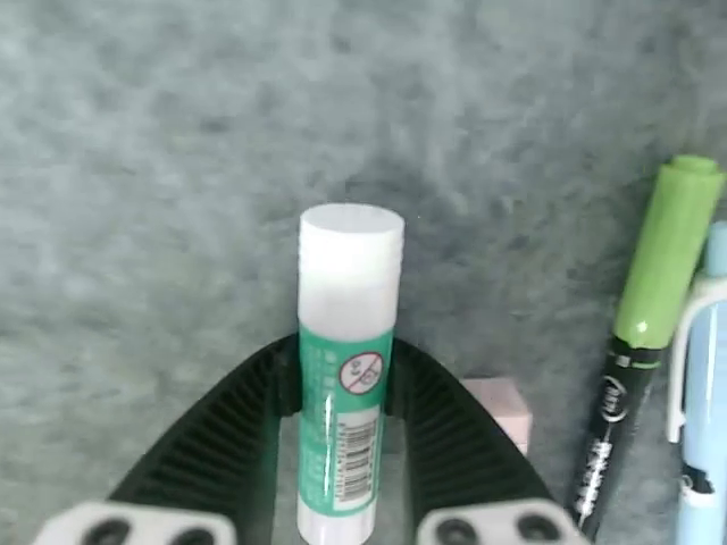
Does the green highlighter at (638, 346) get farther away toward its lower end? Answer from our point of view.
Yes.
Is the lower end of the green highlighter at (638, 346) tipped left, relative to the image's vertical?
Yes.
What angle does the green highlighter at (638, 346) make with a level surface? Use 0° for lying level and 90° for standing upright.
3 deg.
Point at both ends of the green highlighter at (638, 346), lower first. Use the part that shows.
(579, 533) and (697, 156)
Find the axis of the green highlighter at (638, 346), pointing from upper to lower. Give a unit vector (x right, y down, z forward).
(-0.07, 0.92, 0.38)
